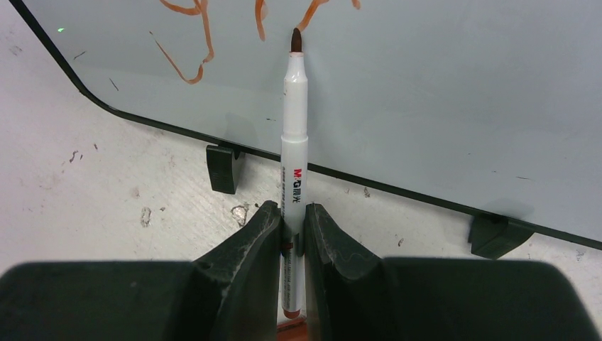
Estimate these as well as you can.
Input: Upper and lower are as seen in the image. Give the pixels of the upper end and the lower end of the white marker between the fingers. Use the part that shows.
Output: (x=296, y=28) and (x=292, y=317)
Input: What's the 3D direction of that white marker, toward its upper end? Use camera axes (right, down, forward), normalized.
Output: x=0.02, y=-0.91, z=-0.41
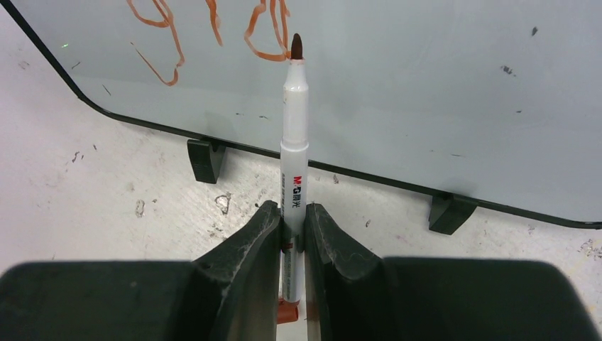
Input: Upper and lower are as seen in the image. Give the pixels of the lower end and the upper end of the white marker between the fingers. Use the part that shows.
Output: (x=292, y=302) and (x=296, y=33)
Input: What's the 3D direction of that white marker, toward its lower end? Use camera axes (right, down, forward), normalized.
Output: x=-0.02, y=0.86, z=0.51
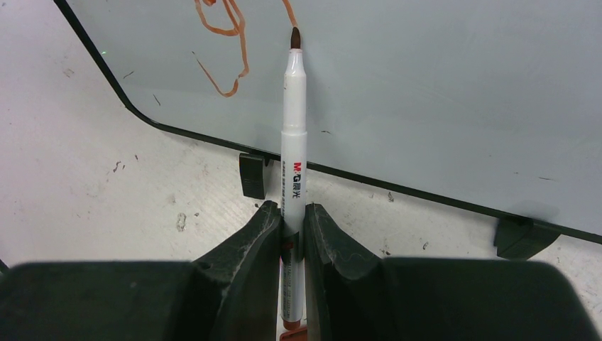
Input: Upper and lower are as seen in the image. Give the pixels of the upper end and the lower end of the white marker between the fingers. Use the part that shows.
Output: (x=296, y=27) and (x=291, y=330)
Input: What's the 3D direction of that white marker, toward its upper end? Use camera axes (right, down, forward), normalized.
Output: x=0.02, y=-0.96, z=-0.29
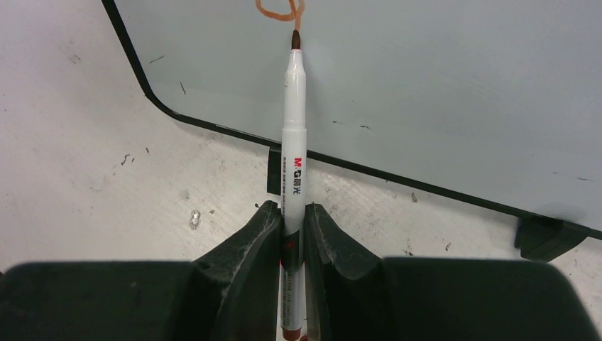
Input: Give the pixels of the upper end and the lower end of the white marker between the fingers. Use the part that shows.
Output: (x=296, y=30) and (x=291, y=340)
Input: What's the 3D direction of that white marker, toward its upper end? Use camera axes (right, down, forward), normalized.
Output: x=0.02, y=-0.99, z=-0.15
